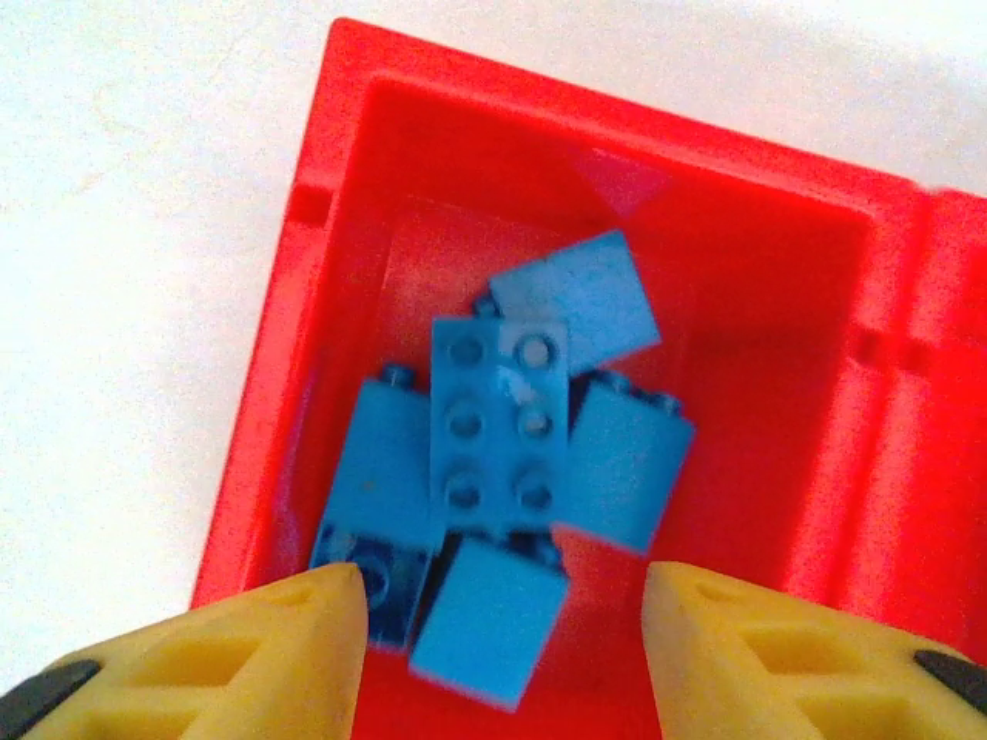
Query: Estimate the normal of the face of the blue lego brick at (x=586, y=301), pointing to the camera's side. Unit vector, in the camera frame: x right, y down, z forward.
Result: x=0.12, y=0.05, z=-0.99
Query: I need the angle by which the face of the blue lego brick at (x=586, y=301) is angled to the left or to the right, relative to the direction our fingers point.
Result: Right by 8 degrees.
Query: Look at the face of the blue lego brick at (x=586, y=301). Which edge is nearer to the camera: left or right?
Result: Left.
